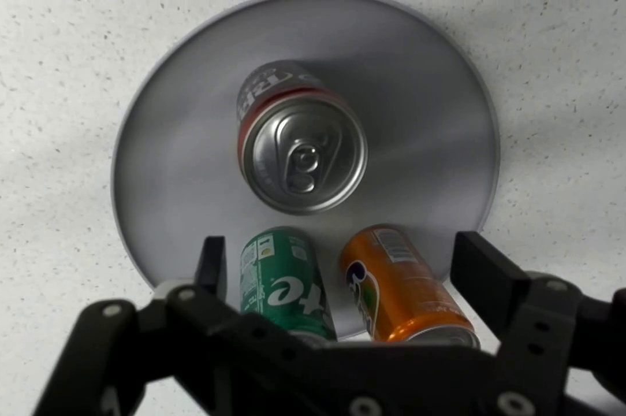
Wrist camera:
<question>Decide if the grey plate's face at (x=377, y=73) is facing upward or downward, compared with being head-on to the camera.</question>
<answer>down</answer>
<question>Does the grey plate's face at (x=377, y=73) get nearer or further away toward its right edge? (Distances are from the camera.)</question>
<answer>further away</answer>
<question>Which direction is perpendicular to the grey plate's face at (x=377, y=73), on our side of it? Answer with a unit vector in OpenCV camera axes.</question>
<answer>(0.19, 0.46, -0.87)</answer>
